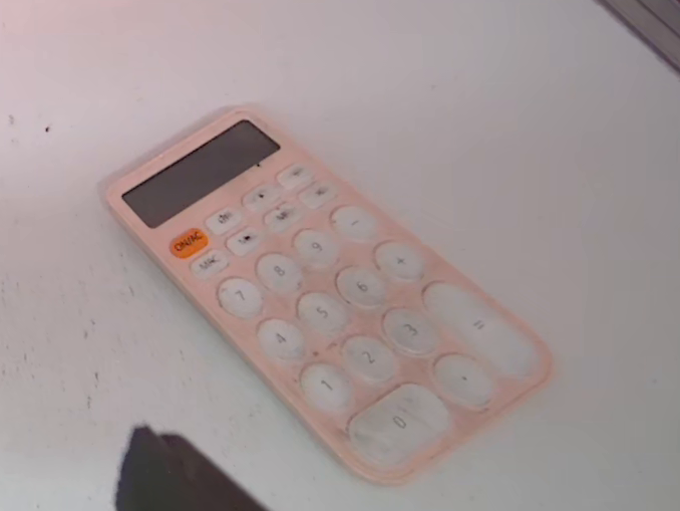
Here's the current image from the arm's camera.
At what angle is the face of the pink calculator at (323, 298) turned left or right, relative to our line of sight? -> right by 15 deg
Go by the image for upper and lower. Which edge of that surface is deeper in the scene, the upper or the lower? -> the upper edge
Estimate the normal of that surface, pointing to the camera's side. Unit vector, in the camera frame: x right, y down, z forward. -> (0.24, -0.50, -0.83)
